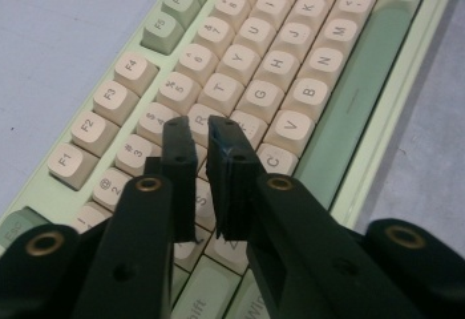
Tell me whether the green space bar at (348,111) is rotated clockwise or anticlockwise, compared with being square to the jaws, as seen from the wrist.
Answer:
clockwise
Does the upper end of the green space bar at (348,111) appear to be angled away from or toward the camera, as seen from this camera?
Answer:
away
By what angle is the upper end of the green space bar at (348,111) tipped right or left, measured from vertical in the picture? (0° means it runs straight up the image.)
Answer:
25 degrees right
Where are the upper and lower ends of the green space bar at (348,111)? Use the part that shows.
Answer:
(399,0) and (307,200)
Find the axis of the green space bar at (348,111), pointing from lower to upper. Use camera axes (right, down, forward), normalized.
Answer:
[0.46, -0.84, 0.30]
